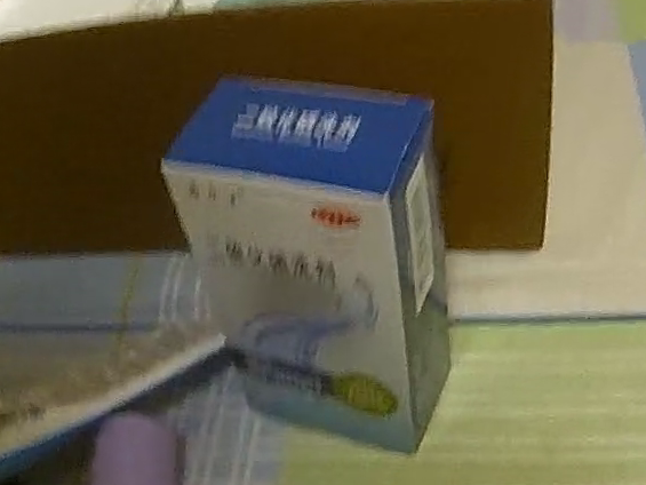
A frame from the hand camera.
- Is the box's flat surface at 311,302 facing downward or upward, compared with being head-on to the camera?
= down
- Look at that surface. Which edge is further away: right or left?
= left
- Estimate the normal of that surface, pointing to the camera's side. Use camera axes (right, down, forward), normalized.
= x=-0.36, y=0.69, z=-0.63
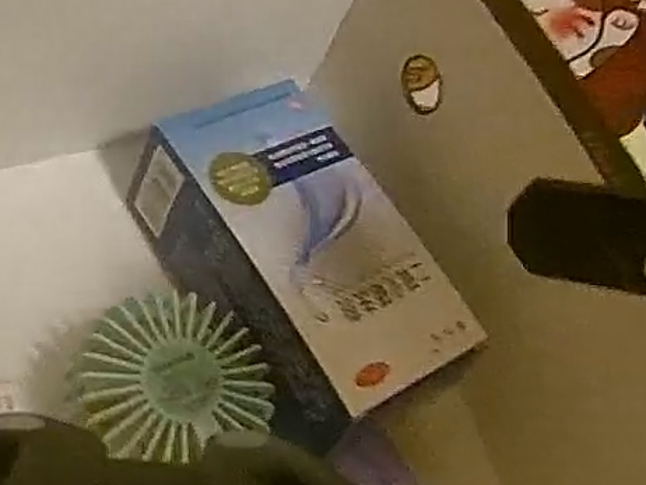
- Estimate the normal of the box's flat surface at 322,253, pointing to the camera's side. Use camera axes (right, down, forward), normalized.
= x=0.38, y=-0.59, z=-0.71
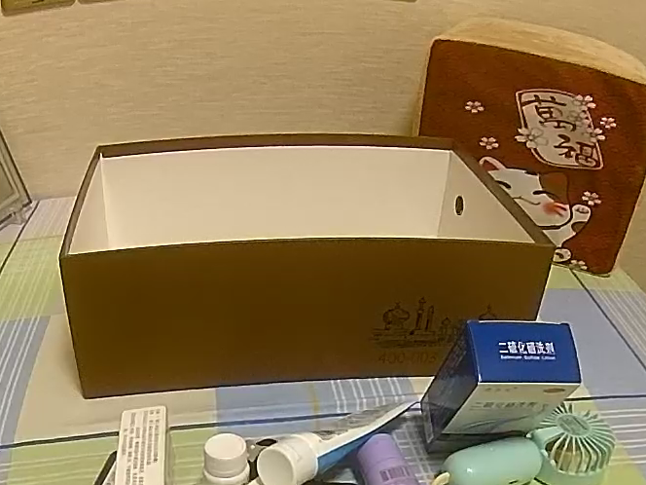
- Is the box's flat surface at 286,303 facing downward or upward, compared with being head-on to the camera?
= down
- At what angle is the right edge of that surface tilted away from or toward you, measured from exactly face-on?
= away by 8 degrees
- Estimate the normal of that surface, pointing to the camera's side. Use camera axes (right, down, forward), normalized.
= x=0.15, y=0.45, z=-0.88
